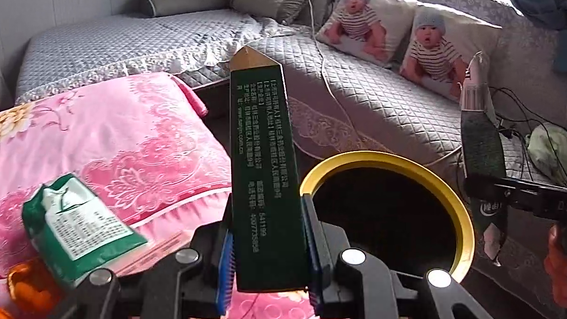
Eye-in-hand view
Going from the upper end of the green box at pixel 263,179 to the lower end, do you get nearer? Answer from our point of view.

Yes.

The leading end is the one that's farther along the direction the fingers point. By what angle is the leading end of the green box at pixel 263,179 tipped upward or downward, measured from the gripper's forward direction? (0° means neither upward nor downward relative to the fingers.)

44 degrees upward.

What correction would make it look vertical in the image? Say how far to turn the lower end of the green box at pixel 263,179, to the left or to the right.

Turn it 4 degrees to the left.

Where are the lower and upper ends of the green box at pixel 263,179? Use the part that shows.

273,292 and 255,65

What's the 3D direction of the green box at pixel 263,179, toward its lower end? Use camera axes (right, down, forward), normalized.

(0.10, 0.91, -0.40)

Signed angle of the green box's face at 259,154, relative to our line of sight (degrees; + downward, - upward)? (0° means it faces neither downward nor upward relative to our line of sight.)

-26

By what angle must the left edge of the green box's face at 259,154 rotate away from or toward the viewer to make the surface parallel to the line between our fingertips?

Turn it 5 degrees toward the viewer.

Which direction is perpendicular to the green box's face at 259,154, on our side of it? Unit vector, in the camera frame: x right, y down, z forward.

(-0.03, -0.42, -0.91)

